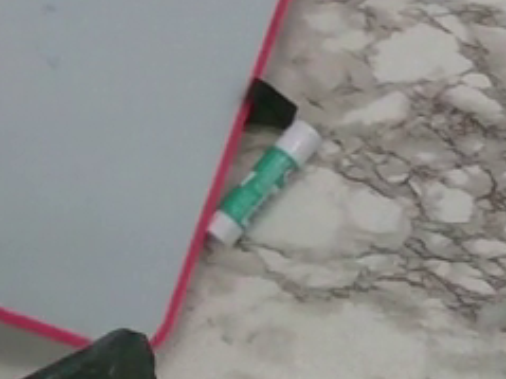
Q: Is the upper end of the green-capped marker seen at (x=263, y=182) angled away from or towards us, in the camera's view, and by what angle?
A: 12° away.
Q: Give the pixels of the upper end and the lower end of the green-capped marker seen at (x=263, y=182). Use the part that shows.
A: (x=312, y=126) and (x=213, y=238)
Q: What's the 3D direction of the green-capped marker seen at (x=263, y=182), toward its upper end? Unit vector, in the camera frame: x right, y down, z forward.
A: x=0.65, y=-0.74, z=0.19
